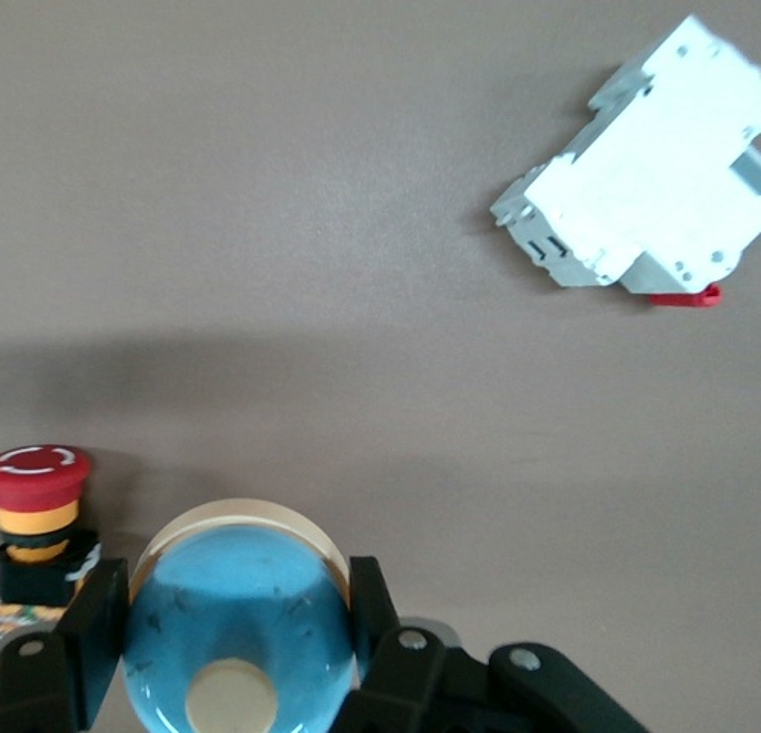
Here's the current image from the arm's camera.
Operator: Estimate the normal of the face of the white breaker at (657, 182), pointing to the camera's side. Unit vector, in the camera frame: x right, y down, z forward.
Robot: [0.14, 0.12, -0.98]
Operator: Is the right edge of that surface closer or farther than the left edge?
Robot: Farther
